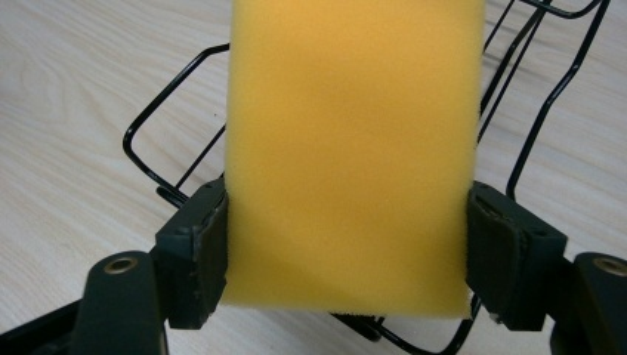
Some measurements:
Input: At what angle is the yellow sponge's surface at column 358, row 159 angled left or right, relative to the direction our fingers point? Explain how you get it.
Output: Normal (right, down, forward): x=-0.04, y=0.07, z=-1.00
Fingers: x=-0.01, y=-0.30, z=0.96
Result: 3° left
